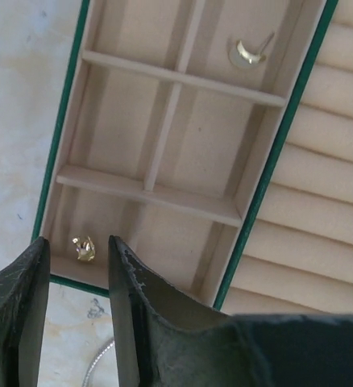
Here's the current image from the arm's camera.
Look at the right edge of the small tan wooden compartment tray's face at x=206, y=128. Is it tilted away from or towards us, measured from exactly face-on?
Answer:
away from us
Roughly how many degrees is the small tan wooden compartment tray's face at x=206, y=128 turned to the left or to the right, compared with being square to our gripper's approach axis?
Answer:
to the left by 10°
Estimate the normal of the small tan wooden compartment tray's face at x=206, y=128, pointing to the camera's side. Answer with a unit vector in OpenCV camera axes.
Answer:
[0.11, 0.22, -0.97]
